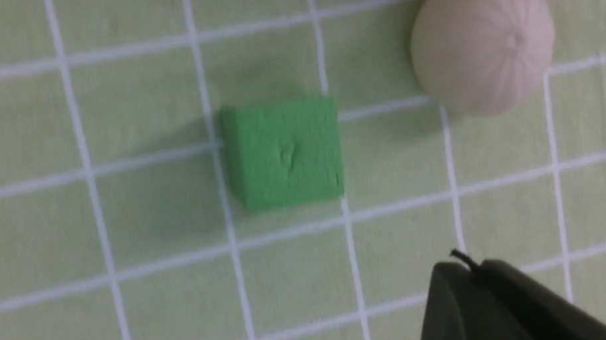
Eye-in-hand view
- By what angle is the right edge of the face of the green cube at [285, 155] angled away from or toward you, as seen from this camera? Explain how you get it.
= Normal (right, down, forward): [0.27, 0.12, -0.95]
Result: 14 deg away.
